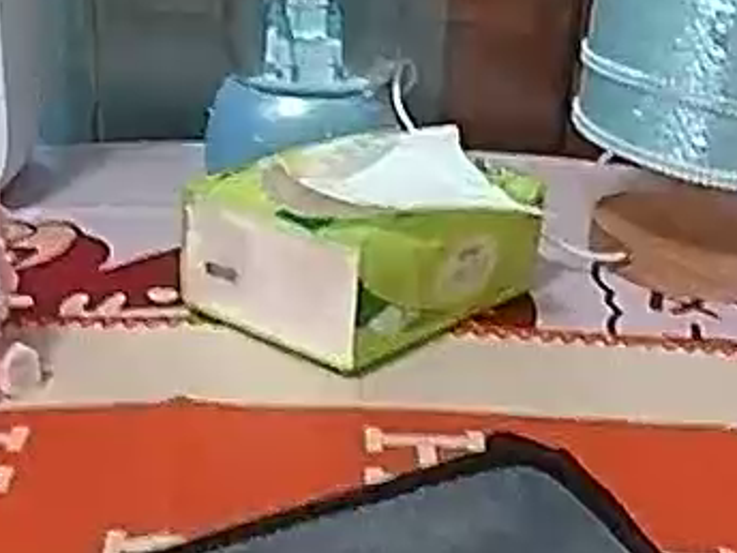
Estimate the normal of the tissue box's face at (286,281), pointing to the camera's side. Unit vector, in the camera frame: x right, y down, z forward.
x=-0.62, y=0.26, z=-0.74
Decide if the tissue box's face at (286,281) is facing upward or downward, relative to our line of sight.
downward
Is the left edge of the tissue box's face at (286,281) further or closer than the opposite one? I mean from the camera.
further
